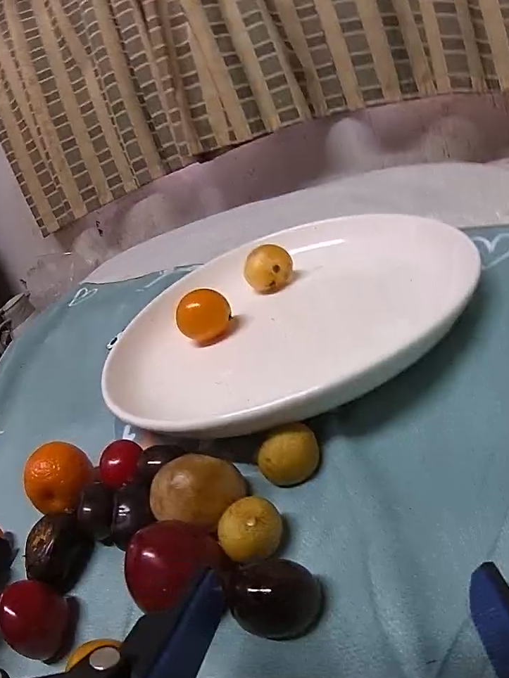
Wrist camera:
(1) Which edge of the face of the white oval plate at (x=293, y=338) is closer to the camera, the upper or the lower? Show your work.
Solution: Normal (right, down, forward): x=-0.38, y=-0.80, z=-0.46
Result: lower
